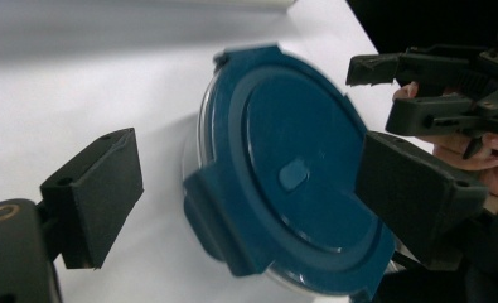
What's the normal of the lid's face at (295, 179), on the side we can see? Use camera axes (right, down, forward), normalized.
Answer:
(0.59, -0.36, -0.72)
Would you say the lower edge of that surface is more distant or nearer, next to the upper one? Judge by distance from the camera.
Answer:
Nearer
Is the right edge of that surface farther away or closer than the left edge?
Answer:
Farther away
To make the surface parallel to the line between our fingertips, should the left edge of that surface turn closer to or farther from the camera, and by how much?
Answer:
Turn it 33° farther from the camera
